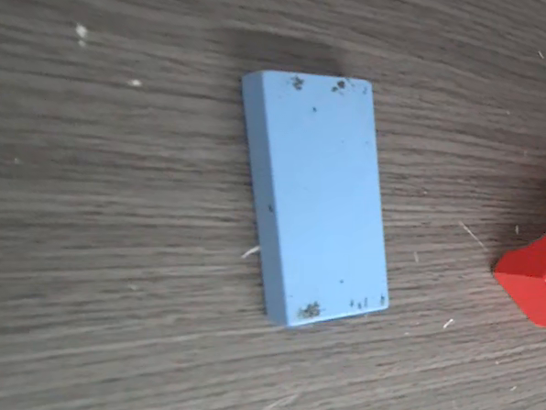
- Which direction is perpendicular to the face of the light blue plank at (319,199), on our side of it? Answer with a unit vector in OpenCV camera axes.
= x=0.32, y=-0.03, z=-0.95
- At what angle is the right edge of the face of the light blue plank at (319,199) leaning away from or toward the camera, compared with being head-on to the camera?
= 22 degrees away.
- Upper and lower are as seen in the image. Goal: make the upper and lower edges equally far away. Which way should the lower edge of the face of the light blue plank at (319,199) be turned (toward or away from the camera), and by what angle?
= Turn it 2 degrees away from the camera.
